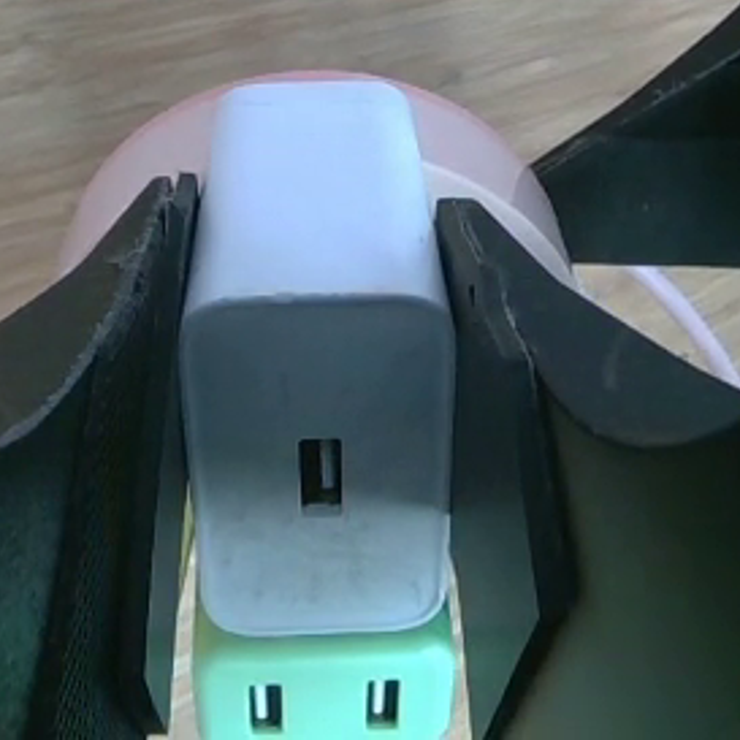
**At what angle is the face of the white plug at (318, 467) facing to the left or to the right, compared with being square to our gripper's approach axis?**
2 degrees right.

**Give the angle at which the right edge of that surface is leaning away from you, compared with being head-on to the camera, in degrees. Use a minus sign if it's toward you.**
2

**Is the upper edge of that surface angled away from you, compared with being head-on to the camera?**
No.

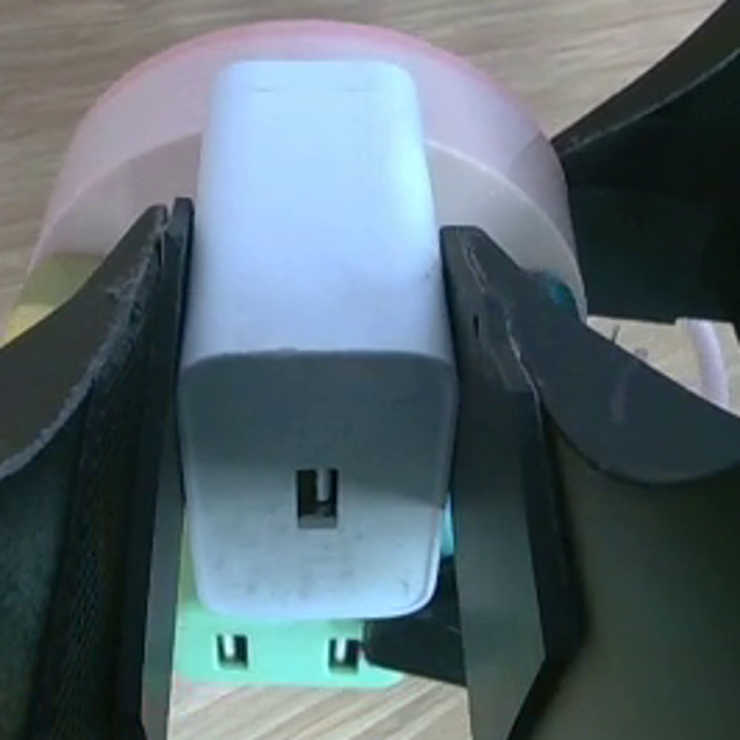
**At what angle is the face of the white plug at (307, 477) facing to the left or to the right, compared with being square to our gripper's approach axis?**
2 degrees right.

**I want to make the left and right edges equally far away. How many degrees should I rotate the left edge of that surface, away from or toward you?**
Turn it 2 degrees away from me.

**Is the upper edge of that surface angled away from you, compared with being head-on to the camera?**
No.

